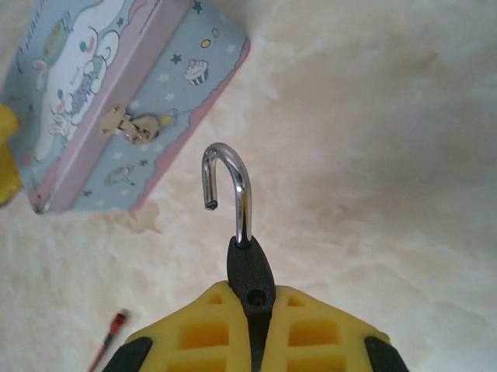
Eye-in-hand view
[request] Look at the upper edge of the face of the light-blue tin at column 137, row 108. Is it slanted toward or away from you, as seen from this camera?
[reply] Toward
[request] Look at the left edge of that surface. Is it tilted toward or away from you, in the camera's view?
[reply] Toward
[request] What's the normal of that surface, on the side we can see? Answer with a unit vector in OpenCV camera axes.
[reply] [0.60, 0.70, -0.39]
